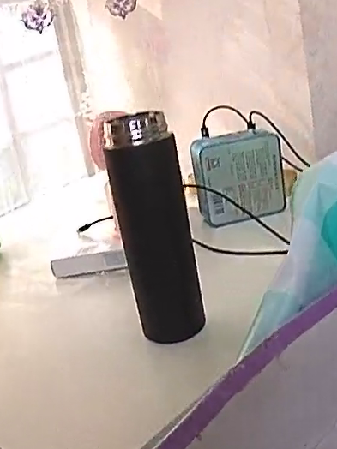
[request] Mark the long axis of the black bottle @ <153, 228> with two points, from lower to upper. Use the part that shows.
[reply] <177, 342> and <131, 113>
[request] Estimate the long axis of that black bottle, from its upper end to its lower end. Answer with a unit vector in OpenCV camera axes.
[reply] x=0.17, y=0.92, z=0.35
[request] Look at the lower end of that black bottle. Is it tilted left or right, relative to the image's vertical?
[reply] Right.
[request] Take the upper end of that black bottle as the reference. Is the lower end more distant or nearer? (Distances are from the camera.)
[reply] More distant.
